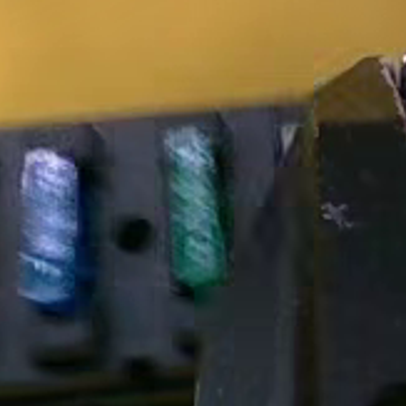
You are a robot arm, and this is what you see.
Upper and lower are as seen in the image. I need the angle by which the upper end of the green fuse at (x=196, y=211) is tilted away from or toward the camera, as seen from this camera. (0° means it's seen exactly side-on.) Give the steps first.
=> Ends: upper (x=190, y=126); lower (x=203, y=297)
Axis, lower to upper (right, down, forward): [-0.09, -0.92, 0.39]
Result: away from the camera by 23 deg
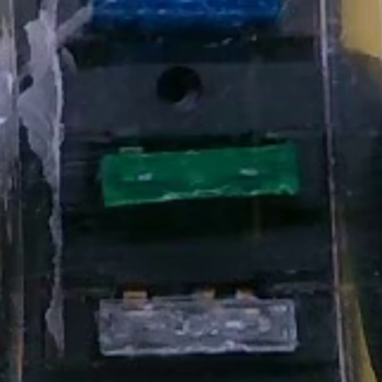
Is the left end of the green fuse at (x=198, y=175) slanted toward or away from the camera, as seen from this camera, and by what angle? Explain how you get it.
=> Ends: left (x=100, y=183); right (x=297, y=166)
Axis, right to left (right, down, forward): [-0.99, 0.09, -0.09]
Result: toward the camera by 6 deg
